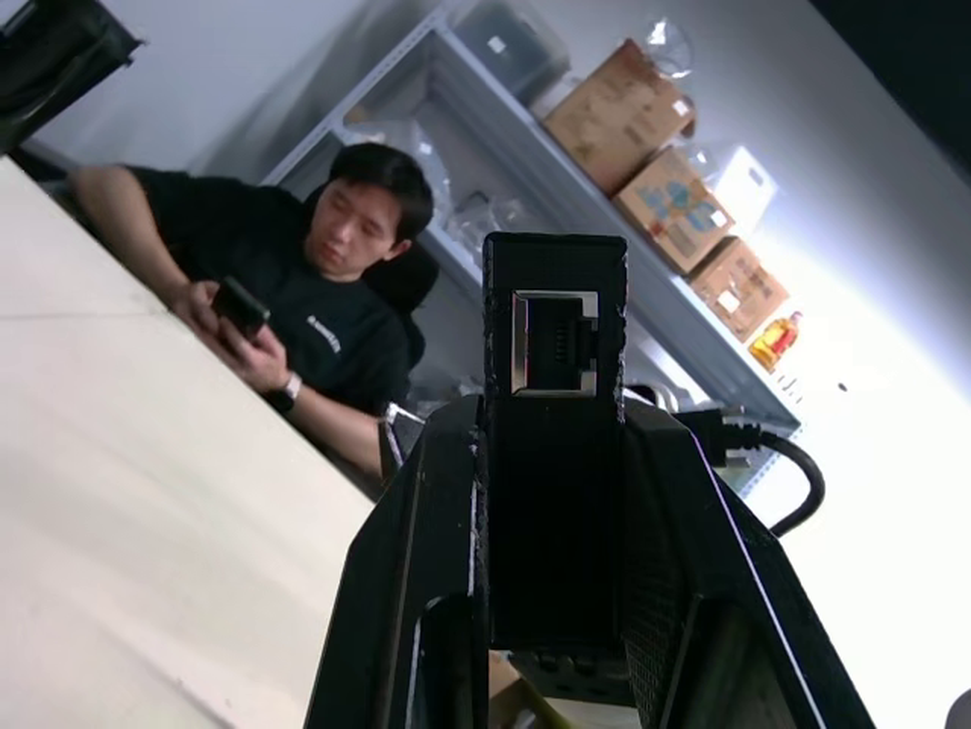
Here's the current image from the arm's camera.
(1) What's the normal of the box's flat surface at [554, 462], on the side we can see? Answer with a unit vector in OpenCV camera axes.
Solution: [-0.05, -0.07, -1.00]
